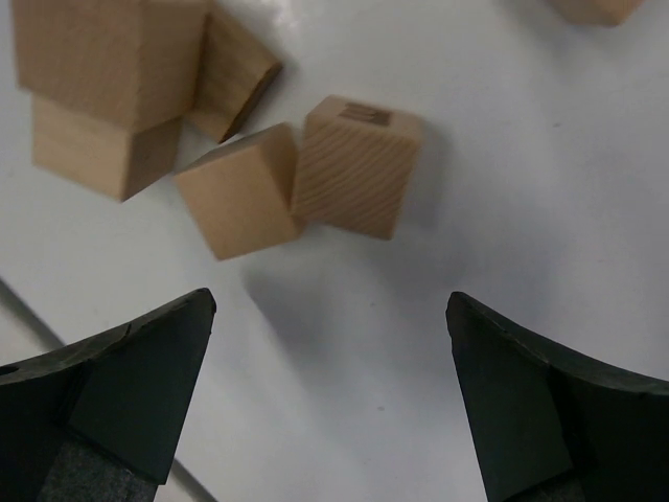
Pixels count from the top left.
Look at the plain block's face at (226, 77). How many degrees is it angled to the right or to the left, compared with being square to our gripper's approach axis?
left by 8 deg
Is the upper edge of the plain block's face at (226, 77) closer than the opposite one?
yes
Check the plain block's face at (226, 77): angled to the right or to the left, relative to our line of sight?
left
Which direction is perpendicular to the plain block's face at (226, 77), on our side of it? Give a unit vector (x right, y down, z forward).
x=-0.16, y=0.53, z=-0.83
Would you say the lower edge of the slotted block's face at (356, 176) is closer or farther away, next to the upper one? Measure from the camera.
farther away
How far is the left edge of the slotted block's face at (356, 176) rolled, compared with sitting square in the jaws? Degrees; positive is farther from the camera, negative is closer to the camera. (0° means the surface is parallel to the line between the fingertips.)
7
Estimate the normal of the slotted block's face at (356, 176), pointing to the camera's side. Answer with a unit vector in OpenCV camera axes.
x=-0.16, y=0.48, z=-0.86
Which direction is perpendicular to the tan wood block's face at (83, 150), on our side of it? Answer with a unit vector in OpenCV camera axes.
x=-0.17, y=0.51, z=-0.84
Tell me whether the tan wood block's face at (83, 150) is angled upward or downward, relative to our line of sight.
down
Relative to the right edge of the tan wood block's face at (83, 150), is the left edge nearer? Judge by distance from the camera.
no
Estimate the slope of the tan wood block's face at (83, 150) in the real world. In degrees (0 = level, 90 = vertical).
1 deg
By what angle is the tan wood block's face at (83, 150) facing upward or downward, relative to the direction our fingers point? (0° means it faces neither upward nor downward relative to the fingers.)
up by 19 deg
